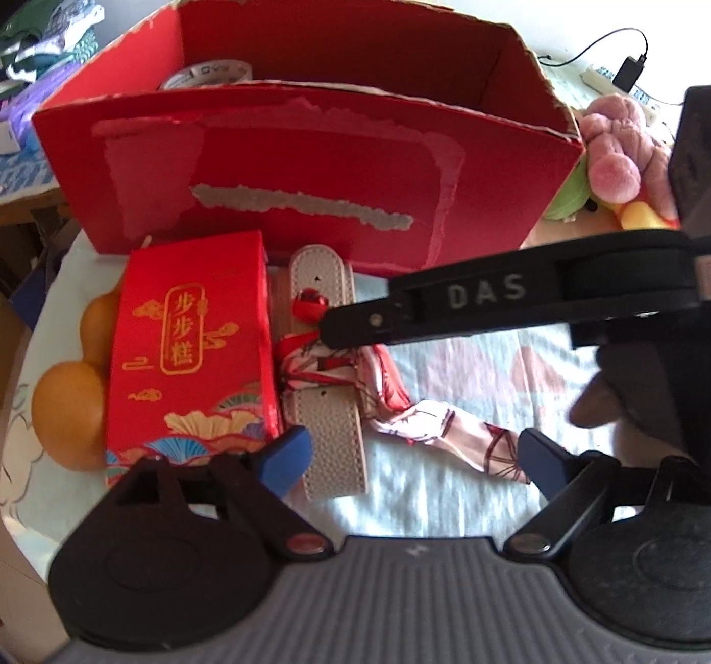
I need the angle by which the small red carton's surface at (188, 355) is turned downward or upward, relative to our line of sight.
25 deg up

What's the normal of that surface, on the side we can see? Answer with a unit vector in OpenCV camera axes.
x=0.09, y=-0.45, z=-0.89

